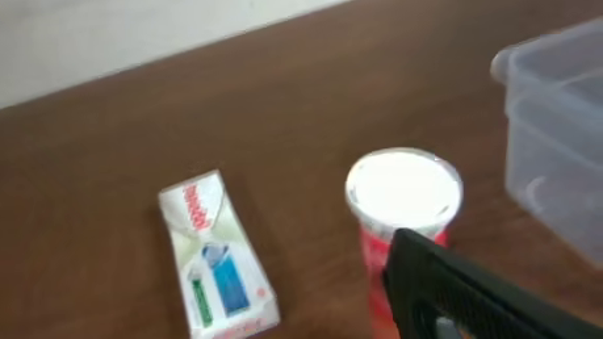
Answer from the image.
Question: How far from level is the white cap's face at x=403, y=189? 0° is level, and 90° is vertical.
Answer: 11°

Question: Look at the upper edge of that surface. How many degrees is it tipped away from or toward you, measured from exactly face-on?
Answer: 35° away

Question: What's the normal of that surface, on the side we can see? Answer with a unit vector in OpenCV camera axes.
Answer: [-0.11, -0.60, -0.79]

